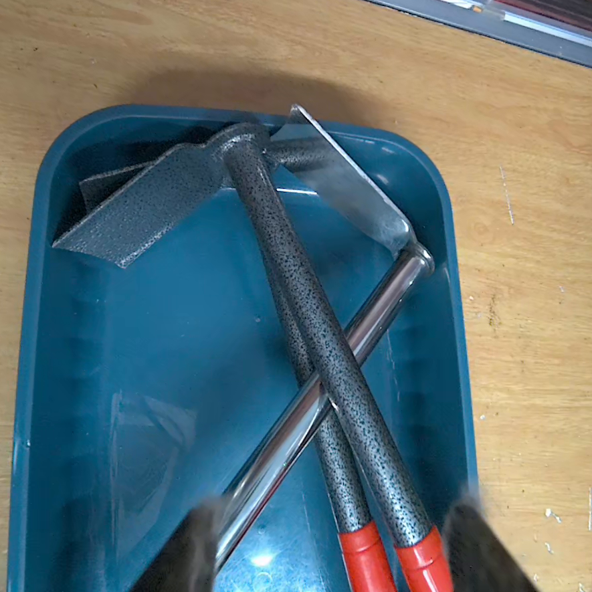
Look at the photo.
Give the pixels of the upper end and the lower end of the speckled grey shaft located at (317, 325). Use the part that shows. (226, 128) and (418, 542)
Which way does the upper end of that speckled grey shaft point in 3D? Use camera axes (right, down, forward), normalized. (-0.44, -0.89, 0.12)
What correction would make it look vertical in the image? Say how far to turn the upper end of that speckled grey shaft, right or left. turn it right by 25°
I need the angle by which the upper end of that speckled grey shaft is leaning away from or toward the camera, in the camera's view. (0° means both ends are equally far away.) away by 3°
